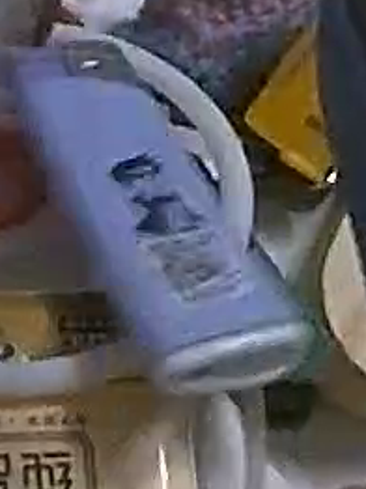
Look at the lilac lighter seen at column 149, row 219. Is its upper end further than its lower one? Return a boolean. True
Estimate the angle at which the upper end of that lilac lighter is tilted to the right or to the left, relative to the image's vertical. 30 deg left
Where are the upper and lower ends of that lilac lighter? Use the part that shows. column 47, row 37 and column 254, row 397
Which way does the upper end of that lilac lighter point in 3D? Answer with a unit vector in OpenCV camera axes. (-0.40, -0.70, 0.60)
